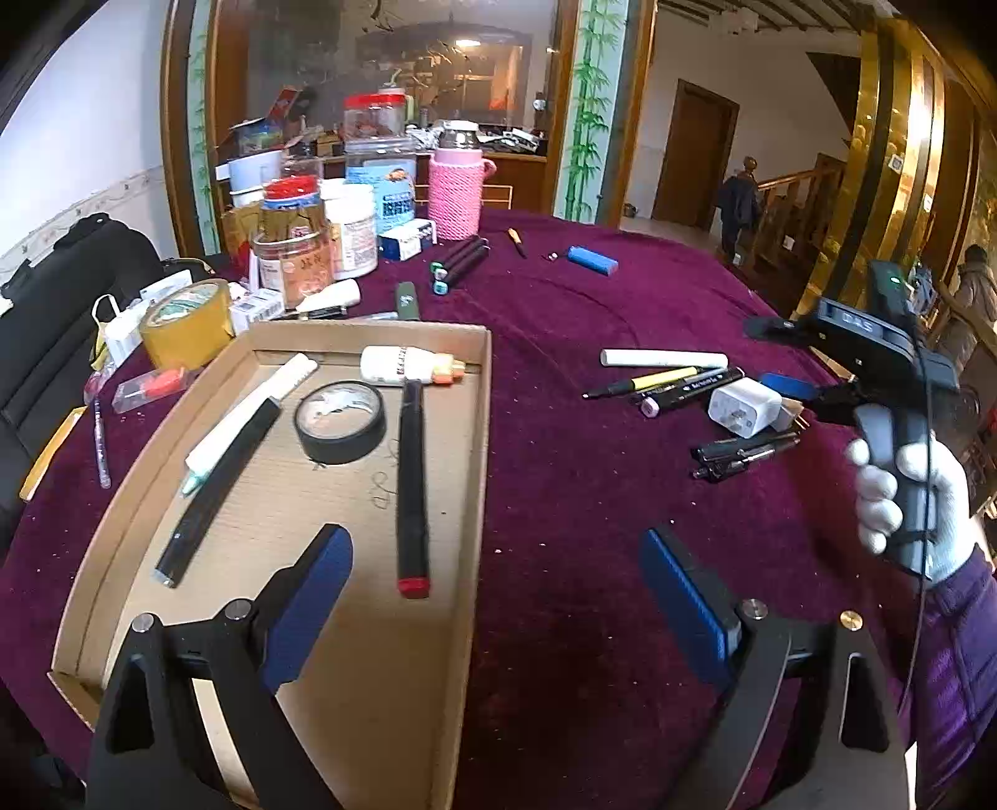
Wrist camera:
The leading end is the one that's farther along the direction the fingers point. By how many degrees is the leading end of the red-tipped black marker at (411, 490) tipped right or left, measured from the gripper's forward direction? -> Left by 9°.
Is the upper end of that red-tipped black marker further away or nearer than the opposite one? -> Further away.
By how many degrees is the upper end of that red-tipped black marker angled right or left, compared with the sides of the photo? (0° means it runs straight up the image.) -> 0°.
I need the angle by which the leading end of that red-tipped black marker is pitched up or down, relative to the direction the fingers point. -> Up by 29°.
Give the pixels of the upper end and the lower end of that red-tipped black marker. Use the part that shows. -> (413, 380) and (414, 599)
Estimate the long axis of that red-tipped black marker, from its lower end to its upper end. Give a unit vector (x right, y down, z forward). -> (-0.15, -0.67, 0.73)
